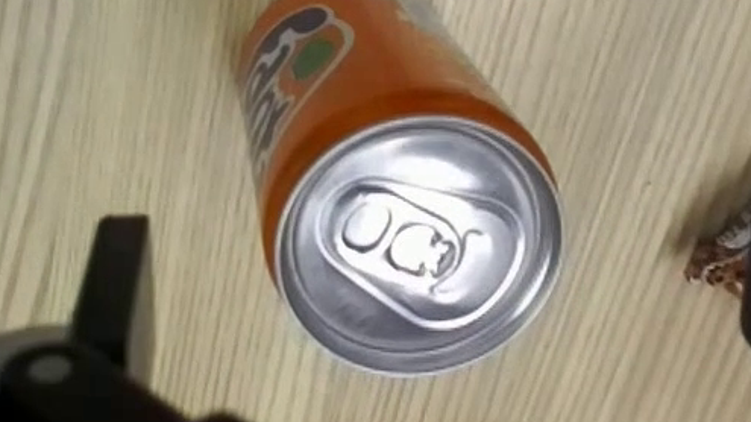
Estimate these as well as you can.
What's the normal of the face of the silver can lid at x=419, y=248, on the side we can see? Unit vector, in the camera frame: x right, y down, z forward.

[0.13, 0.37, -0.92]

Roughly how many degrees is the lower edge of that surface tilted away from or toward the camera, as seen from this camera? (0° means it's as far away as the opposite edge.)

24° away.

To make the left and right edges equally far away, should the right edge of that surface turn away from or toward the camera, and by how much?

Turn it 11° toward the camera.

